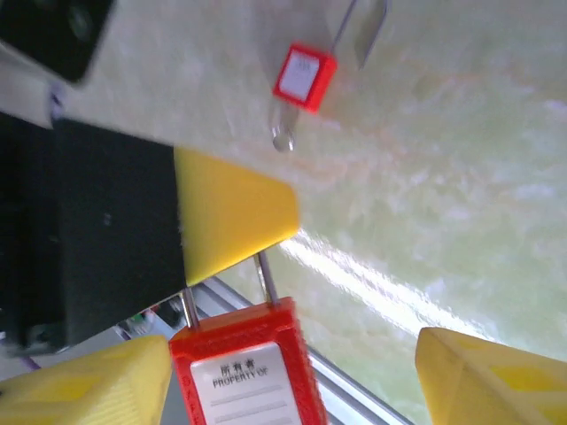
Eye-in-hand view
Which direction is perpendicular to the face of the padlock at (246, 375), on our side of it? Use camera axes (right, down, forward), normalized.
(-0.03, 0.03, -1.00)
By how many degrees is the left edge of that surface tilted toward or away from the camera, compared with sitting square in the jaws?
away by 1°
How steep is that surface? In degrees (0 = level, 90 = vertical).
28°
